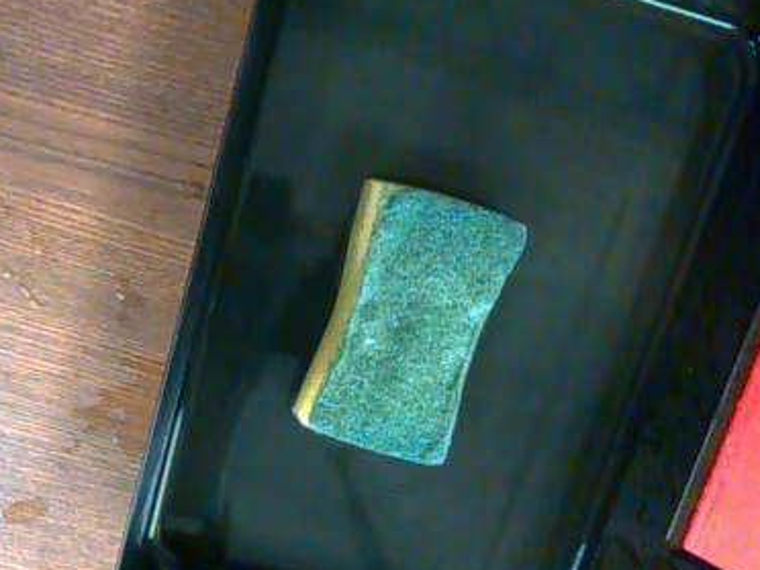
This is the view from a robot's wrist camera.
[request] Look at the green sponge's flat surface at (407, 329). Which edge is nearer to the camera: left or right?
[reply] left
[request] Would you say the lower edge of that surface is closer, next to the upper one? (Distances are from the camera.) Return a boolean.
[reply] false
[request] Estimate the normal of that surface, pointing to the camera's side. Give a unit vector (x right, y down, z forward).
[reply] (0.15, 0.10, -0.98)
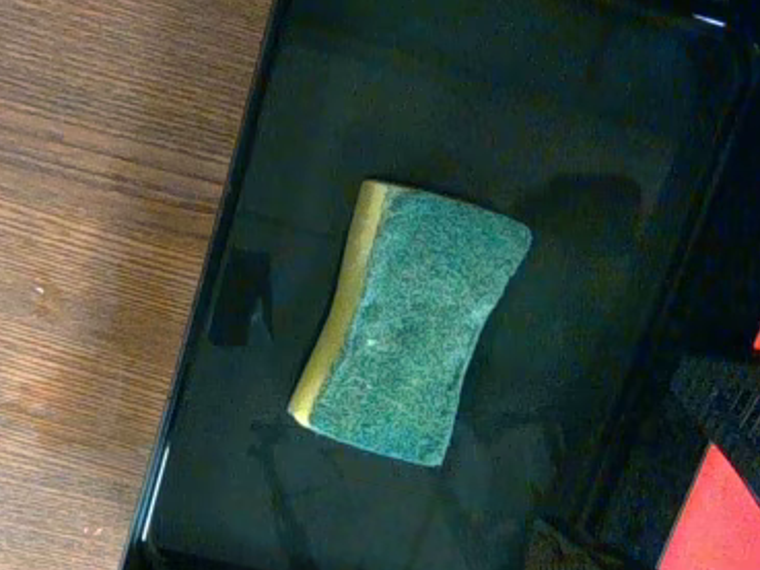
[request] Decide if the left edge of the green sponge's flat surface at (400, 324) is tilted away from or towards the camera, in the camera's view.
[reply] towards
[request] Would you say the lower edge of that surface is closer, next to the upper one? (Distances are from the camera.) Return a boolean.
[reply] false
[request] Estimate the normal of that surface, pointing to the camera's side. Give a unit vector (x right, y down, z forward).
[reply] (0.13, 0.09, -0.99)
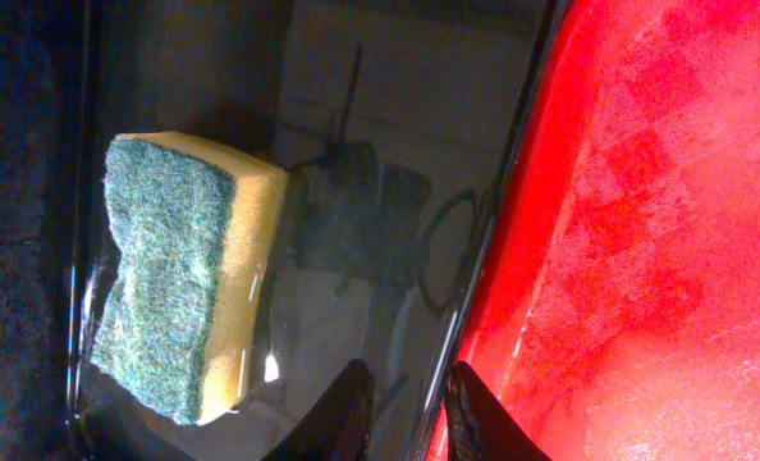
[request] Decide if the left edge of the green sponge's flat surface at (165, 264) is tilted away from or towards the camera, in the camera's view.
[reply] away
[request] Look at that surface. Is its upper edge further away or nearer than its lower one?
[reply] nearer
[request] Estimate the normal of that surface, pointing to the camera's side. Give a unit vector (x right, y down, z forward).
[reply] (-0.43, 0.13, -0.89)
